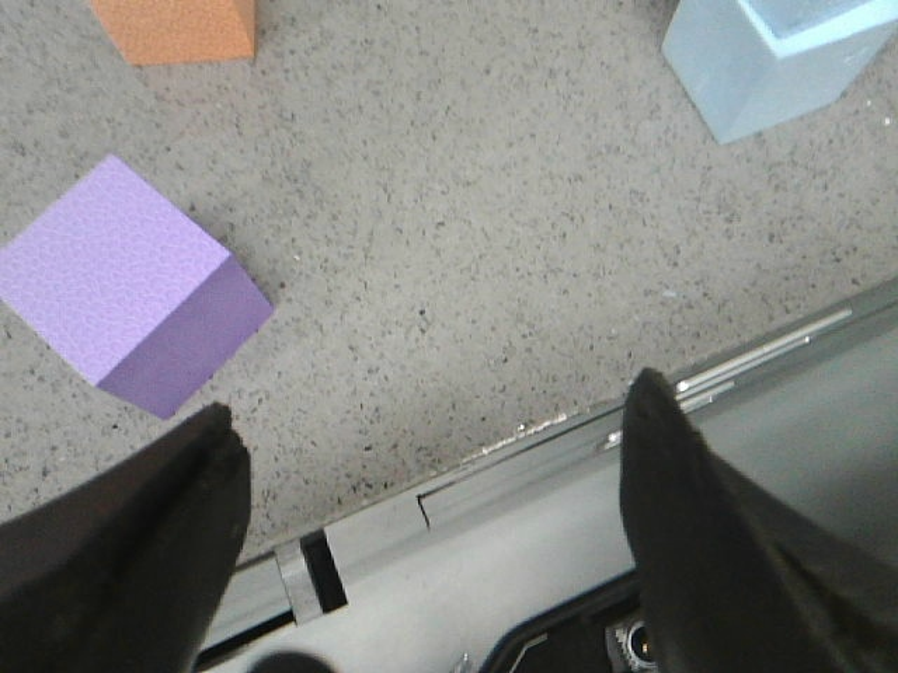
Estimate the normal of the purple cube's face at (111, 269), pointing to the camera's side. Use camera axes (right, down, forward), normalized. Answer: (0.00, -0.28, -0.96)
